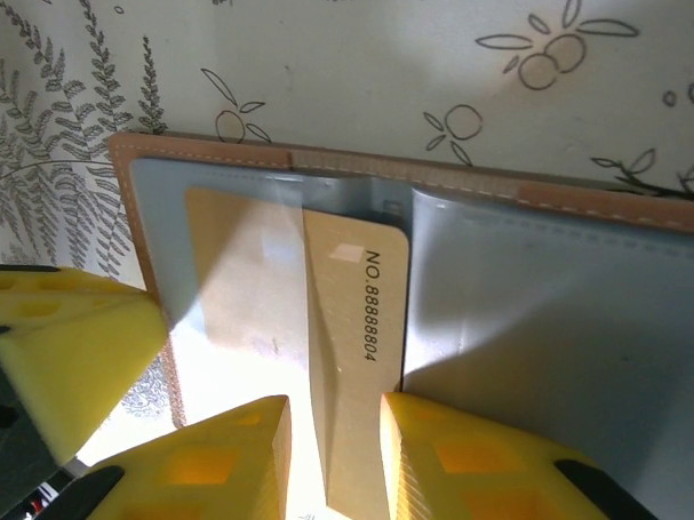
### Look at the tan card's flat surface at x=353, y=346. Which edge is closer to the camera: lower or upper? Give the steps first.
Normal (right, down, forward): [-0.50, 0.39, -0.77]
Result: the upper edge

